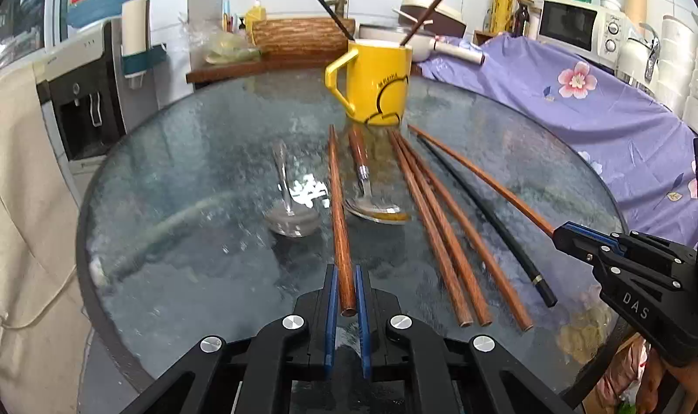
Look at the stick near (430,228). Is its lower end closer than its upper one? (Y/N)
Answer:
Y
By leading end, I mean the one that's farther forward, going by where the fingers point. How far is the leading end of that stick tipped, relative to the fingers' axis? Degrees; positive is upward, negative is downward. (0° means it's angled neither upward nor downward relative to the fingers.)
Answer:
22
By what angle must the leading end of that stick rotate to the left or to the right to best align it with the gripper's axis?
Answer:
turn it right by 3°
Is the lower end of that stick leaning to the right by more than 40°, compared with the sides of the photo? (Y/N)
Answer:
N
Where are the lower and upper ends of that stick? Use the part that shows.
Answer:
(466,325) and (388,132)
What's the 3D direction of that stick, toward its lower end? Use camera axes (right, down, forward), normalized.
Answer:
(0.06, 0.63, -0.78)
